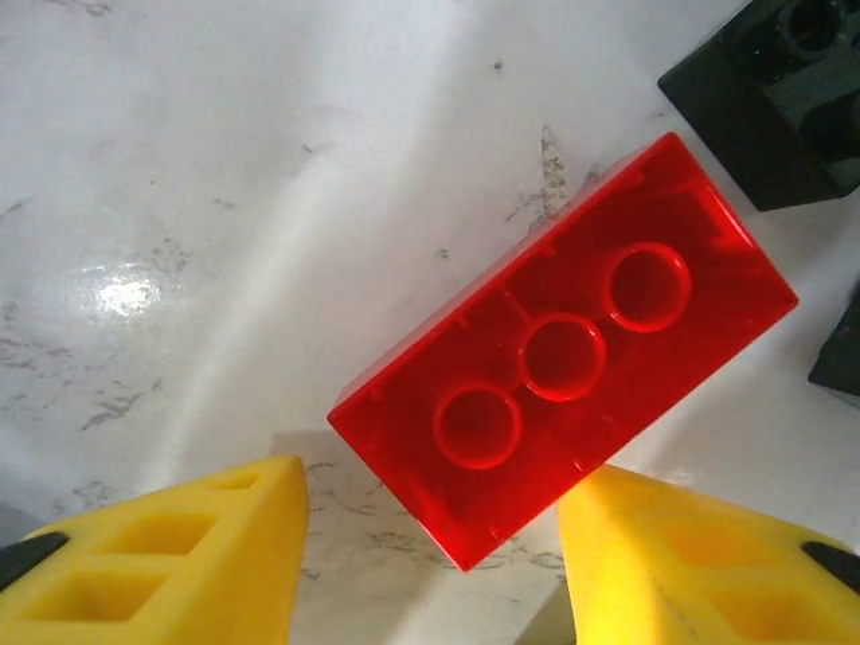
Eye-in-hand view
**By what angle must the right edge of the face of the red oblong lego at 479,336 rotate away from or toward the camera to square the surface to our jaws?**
Turn it 3 deg toward the camera.

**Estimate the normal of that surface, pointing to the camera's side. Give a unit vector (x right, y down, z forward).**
(0.04, 0.09, -1.00)

